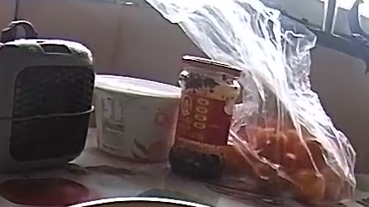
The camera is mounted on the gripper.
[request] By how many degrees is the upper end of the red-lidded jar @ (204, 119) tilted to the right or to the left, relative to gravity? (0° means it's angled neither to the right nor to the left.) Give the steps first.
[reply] Ends: upper (214, 60); lower (193, 177)
Axis, lower to upper (right, down, forward): [0.19, -0.97, -0.12]
Up: [0.15, -0.98, -0.15]
Result: To the right by 2 degrees
